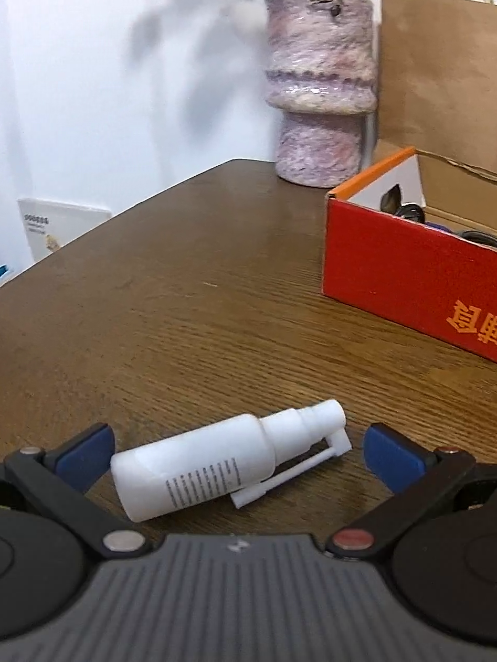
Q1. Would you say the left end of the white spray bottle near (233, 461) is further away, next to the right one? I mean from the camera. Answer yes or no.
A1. no

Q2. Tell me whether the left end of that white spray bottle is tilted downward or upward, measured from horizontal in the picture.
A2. down

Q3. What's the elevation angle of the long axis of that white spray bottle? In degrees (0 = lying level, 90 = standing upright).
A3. 10°

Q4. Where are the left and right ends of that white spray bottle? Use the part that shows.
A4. (115, 491) and (348, 422)

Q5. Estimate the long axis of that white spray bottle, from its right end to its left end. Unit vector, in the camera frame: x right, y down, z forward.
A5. (-0.89, 0.15, -0.43)

